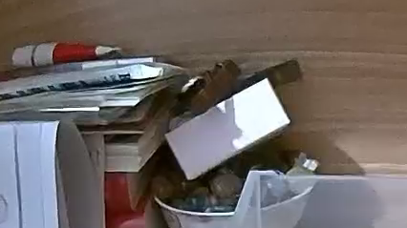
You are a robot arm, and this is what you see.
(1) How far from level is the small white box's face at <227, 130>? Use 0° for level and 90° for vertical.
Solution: 73°
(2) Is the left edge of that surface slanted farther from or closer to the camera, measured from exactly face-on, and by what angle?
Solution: 3° farther
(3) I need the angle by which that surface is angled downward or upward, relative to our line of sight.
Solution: 1° up
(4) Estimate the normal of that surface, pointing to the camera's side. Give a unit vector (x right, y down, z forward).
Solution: (-0.10, -0.05, -0.99)
